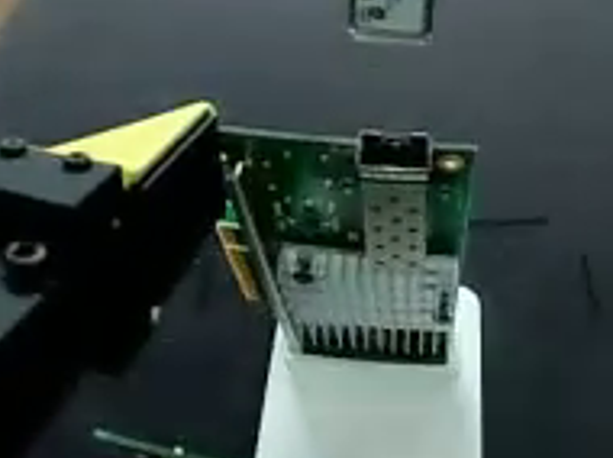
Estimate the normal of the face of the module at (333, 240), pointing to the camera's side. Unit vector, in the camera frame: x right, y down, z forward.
x=-0.17, y=0.82, z=-0.55
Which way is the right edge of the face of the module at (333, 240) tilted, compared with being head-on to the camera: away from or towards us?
Towards us
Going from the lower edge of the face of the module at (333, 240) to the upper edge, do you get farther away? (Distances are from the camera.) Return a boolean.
False
